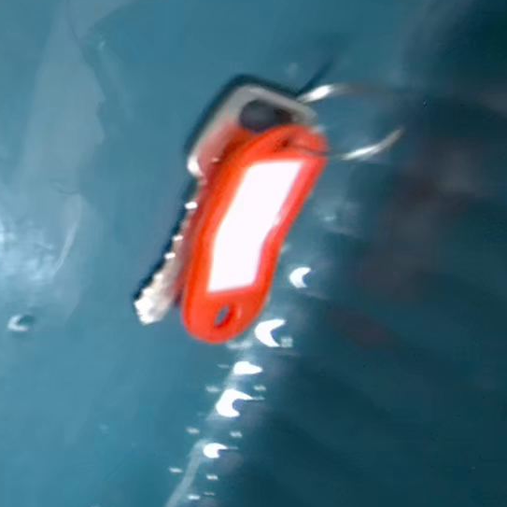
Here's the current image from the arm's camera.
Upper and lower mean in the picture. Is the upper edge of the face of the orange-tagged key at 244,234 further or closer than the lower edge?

Closer.

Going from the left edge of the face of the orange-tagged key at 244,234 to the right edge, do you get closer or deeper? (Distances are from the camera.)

Deeper.

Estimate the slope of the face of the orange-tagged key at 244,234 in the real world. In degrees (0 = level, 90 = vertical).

1°.

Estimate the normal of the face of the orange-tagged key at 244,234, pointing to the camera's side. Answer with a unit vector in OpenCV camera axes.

(0.69, 0.50, -0.53)

